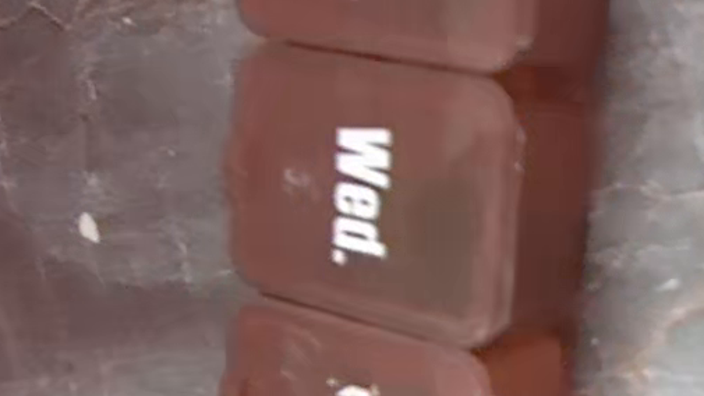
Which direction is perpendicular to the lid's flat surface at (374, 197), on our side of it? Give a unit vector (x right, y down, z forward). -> [-0.63, 0.09, -0.77]
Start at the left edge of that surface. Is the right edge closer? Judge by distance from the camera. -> yep
